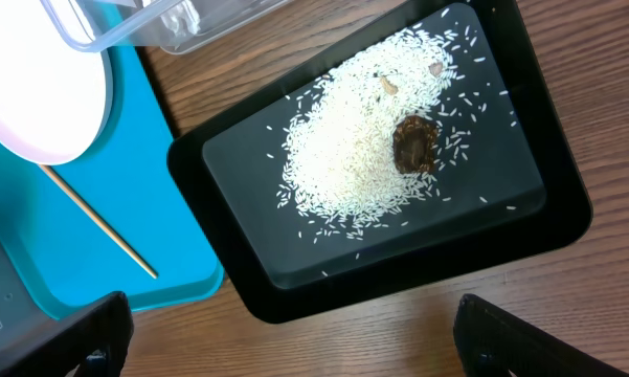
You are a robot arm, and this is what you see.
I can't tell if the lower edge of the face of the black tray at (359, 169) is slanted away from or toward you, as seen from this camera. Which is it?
Away
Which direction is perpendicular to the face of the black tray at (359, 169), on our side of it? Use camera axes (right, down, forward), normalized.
[-0.22, 0.31, -0.93]
